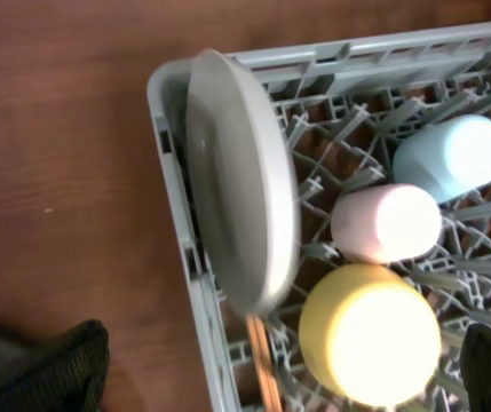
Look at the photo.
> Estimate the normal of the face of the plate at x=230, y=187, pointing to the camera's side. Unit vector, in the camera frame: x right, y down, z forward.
[-0.90, 0.17, -0.40]
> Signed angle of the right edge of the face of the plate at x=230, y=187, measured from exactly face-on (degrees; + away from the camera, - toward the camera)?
-68
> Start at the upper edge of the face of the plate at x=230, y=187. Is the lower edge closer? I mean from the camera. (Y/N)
N
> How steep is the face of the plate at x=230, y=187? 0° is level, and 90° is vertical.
69°
